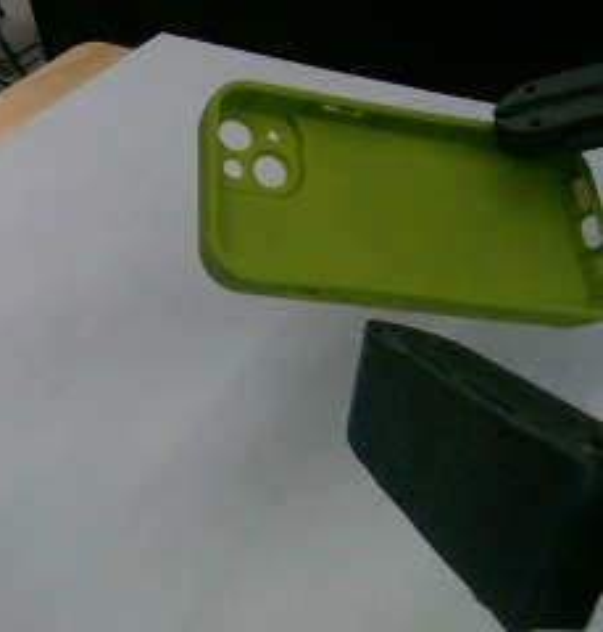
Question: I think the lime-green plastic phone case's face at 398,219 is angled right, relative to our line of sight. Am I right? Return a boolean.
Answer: True

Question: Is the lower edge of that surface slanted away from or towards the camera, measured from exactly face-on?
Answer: Towards the camera.

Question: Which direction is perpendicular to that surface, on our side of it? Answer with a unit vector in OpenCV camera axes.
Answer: [0.52, -0.27, -0.81]

